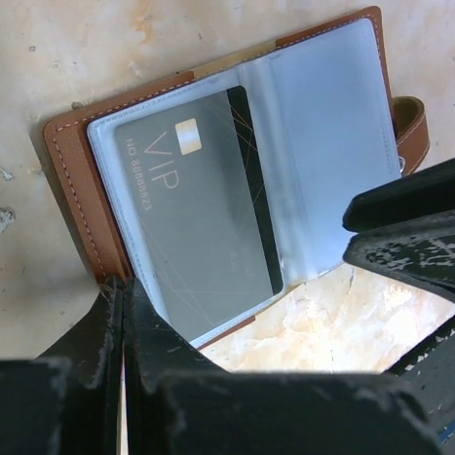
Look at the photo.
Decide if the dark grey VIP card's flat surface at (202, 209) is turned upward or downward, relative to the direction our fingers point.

Up.

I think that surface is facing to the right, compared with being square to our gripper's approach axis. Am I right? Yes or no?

Yes.

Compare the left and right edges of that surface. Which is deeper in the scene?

Right.

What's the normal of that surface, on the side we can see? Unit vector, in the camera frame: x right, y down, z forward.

(0.56, 0.14, -0.82)

